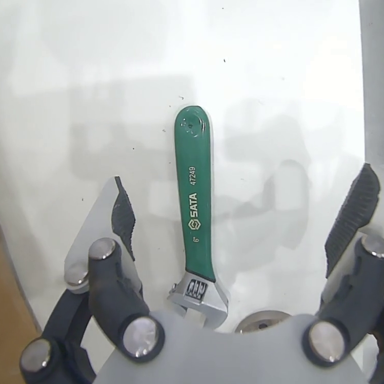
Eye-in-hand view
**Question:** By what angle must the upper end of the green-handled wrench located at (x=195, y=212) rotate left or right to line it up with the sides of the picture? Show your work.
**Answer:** Ends: upper (x=192, y=106); lower (x=197, y=330)
Result: turn it right by 1°

